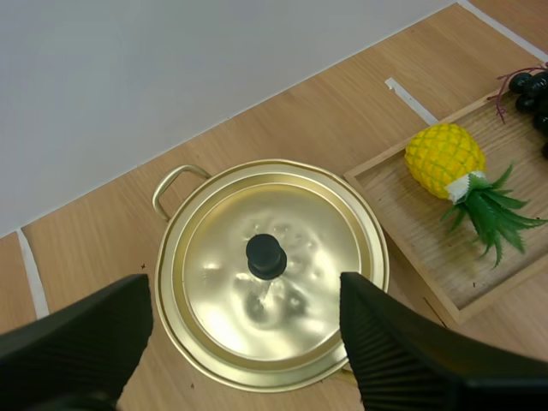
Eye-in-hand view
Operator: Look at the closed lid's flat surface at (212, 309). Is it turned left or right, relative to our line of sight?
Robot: left
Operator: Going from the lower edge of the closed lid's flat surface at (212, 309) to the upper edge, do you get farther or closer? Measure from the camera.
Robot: farther
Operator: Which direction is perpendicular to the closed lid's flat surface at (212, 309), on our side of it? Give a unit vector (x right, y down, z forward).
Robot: (-0.14, -0.43, -0.89)
